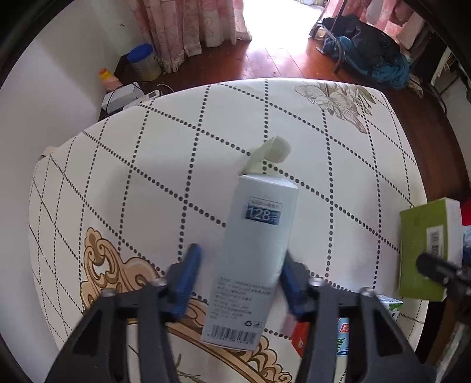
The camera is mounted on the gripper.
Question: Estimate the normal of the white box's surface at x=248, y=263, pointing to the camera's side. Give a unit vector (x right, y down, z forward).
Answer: x=-0.11, y=-0.22, z=-0.97

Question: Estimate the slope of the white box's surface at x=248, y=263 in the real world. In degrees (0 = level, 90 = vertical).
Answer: 5 degrees

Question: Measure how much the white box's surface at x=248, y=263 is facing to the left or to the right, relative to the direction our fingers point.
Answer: 7 degrees to the left

